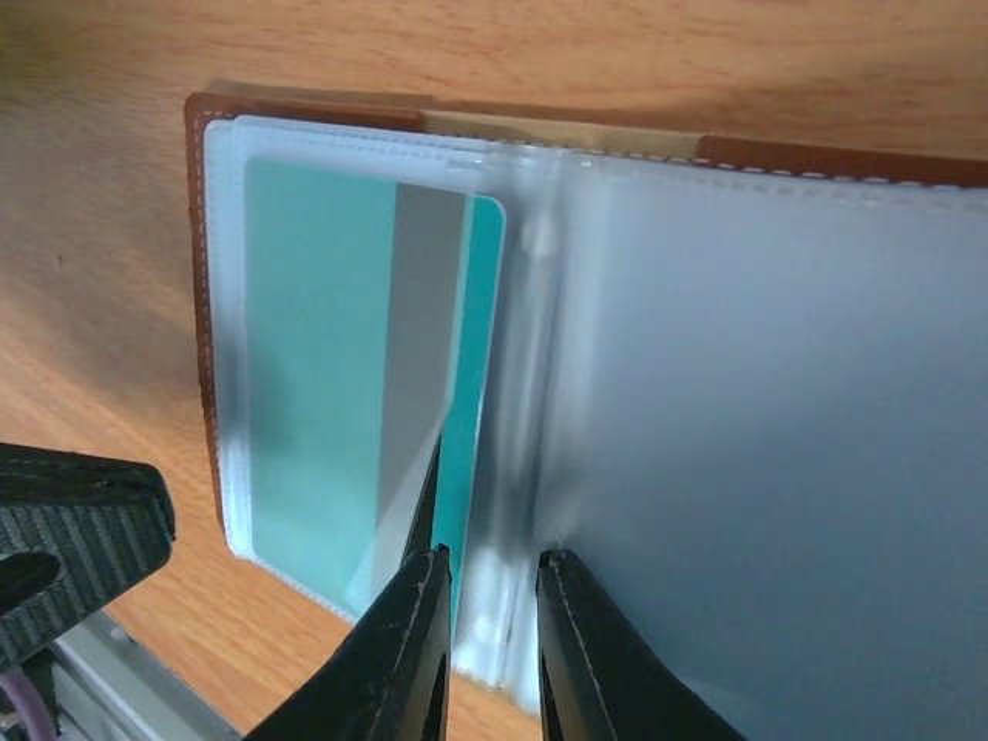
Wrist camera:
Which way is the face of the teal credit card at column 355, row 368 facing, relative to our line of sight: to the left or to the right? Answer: Left
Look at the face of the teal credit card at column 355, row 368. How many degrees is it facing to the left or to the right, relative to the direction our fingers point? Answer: 32° left
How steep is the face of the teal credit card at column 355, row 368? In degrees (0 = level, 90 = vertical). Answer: 1°
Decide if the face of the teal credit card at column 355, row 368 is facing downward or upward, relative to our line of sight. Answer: Down
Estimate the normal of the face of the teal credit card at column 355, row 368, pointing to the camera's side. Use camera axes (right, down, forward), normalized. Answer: (-0.53, 0.26, -0.81)
